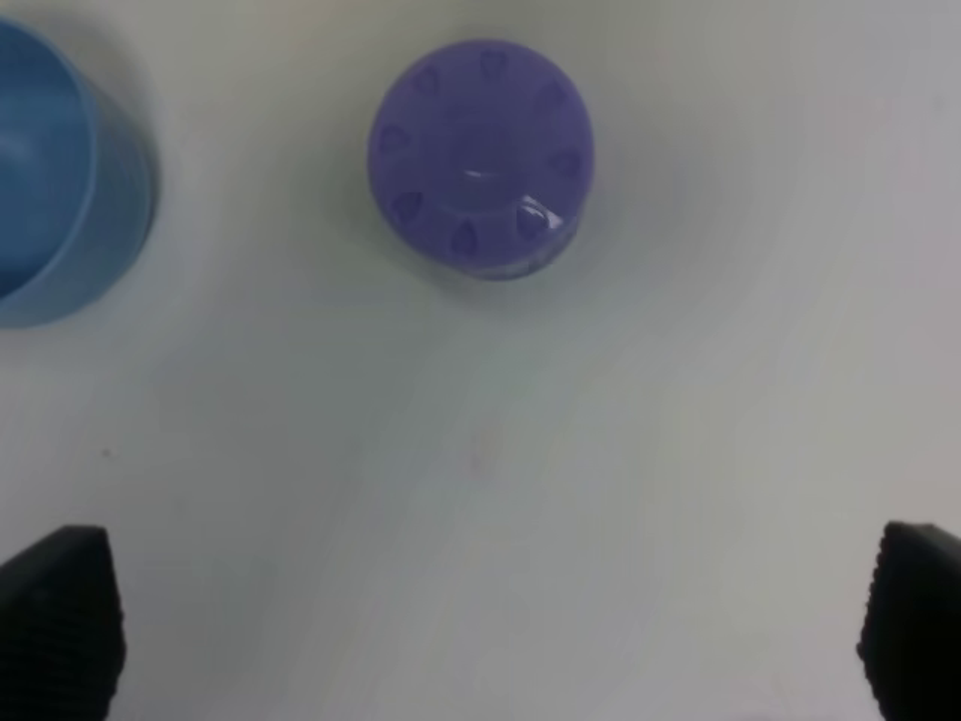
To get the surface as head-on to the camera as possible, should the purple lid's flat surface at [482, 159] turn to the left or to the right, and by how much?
turn it right by 7 degrees

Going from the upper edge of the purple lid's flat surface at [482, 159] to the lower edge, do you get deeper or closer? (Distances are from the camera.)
closer

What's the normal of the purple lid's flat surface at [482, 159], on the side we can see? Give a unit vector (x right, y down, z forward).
x=-0.13, y=-0.11, z=-0.99

